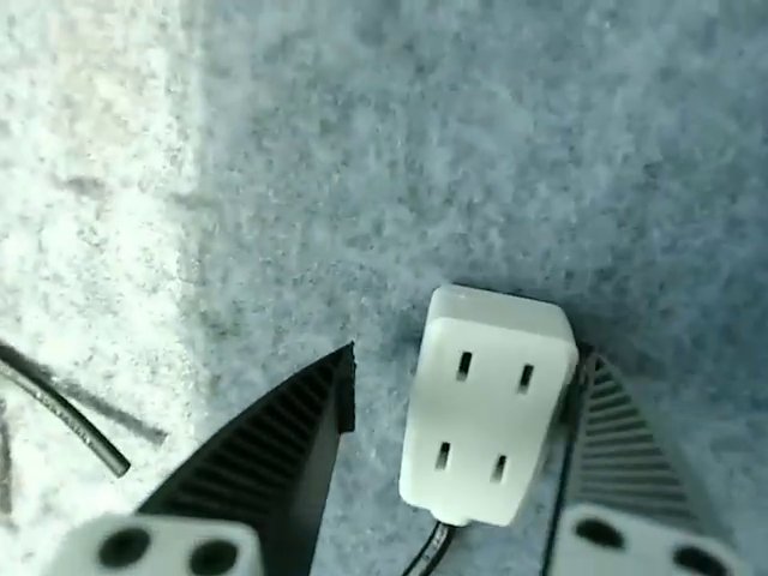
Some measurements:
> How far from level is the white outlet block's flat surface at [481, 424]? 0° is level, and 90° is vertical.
2°
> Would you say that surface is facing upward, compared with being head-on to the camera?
no
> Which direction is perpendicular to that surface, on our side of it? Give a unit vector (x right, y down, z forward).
(-0.19, 0.36, -0.91)
